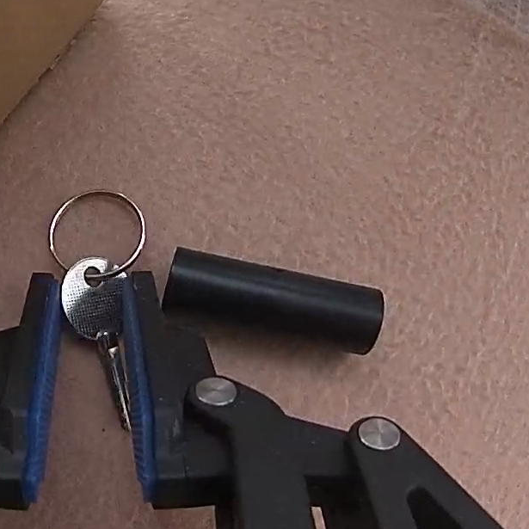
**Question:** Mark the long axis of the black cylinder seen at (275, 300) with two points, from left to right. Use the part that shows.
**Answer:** (169, 271) and (381, 326)

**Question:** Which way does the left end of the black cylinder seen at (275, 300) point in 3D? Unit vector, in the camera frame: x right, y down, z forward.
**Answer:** [-0.96, -0.26, -0.12]

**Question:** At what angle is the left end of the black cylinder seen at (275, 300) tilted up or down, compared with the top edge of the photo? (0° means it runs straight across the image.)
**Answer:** 15° up

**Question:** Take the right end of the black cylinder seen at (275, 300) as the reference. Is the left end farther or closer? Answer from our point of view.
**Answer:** Closer

